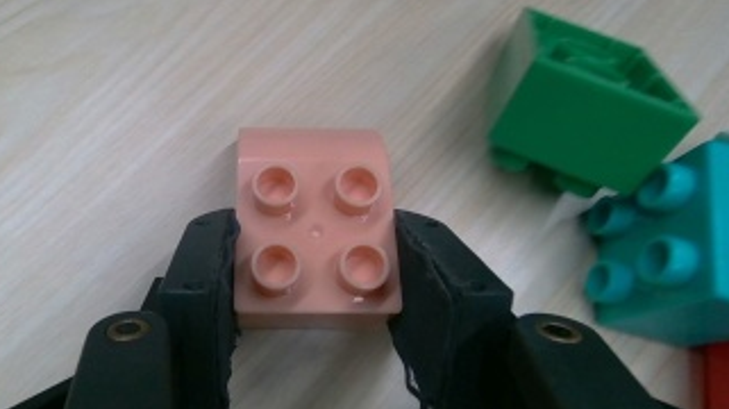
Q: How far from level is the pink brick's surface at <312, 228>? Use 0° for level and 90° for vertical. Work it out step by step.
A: Normal (right, down, forward): [0.15, -0.42, -0.89]
Up: [0.20, -0.39, -0.90]
Result: 3 degrees.
